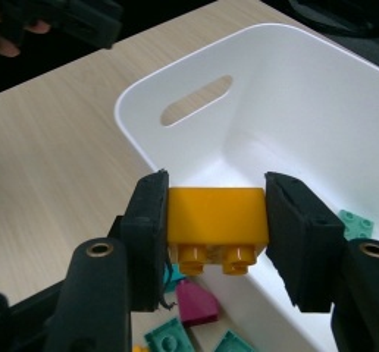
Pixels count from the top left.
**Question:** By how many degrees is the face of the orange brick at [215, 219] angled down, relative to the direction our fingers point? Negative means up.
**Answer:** -43

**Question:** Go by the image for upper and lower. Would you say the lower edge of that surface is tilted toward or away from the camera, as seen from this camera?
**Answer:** toward

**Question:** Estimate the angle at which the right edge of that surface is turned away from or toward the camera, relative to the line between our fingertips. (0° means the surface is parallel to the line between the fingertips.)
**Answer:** 0 degrees

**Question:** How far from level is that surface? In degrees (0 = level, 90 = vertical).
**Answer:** 10 degrees

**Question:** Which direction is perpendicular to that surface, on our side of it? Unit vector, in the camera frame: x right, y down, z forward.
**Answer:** [0.01, -0.42, -0.91]

